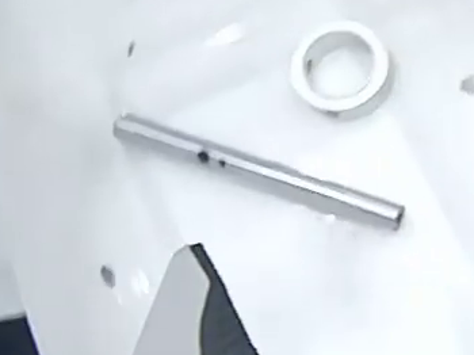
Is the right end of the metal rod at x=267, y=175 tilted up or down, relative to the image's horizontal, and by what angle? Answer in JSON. {"direction": "down", "degrees": 20}
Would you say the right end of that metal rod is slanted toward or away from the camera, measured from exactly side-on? toward
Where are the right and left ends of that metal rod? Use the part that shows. x=400, y=222 and x=115, y=120
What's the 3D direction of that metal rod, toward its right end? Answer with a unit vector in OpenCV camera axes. x=0.83, y=0.34, z=-0.45
